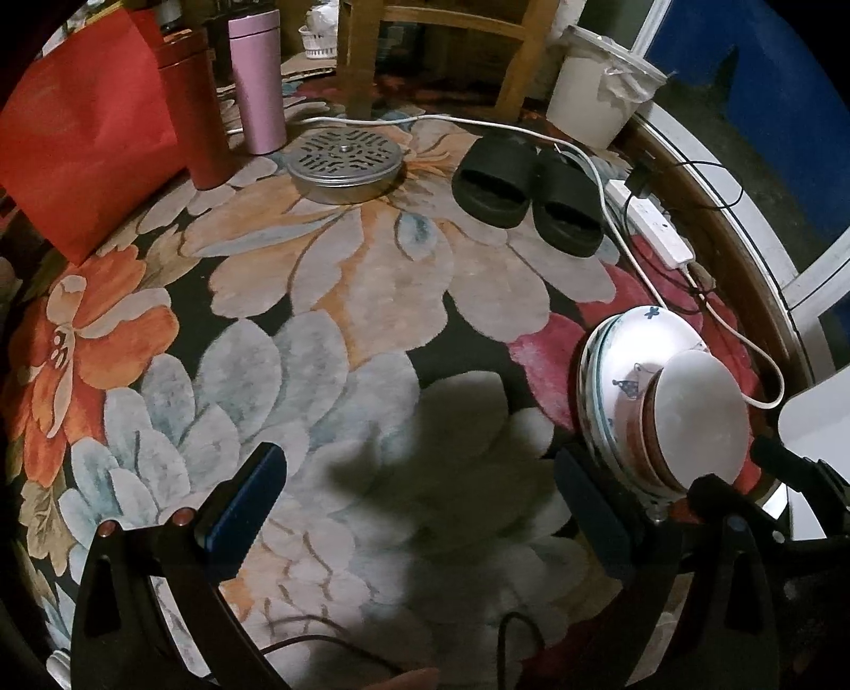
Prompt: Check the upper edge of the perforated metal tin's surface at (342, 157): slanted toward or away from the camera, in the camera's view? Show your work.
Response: Normal (right, down, forward): (0.15, -0.44, -0.88)
Result: away

